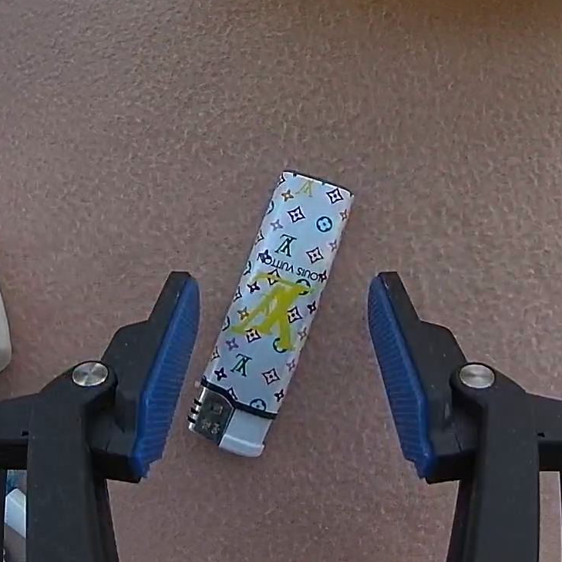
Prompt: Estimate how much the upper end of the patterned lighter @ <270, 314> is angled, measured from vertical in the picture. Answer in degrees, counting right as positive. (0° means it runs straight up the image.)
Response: 20

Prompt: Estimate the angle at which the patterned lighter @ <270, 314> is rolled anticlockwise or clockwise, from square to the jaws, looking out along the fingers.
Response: 23 degrees clockwise

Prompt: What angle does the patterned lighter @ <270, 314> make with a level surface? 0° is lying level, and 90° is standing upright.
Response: 1 degree

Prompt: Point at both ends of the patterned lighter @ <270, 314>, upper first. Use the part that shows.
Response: <318, 179> and <220, 448>

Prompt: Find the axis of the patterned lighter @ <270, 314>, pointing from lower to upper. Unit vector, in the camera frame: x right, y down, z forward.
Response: x=0.33, y=-0.94, z=0.06

